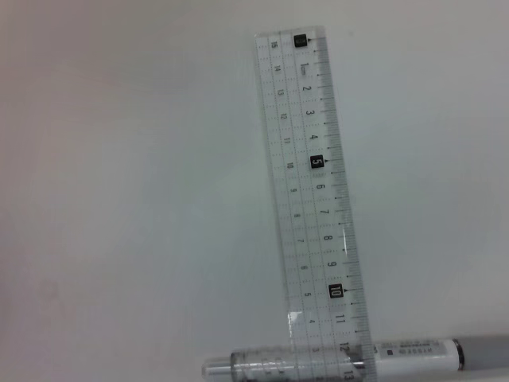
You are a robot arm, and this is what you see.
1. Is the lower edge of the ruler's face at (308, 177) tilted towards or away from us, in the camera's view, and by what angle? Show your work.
Normal (right, down, forward): x=-0.01, y=-0.09, z=-1.00
Result: 7° towards.
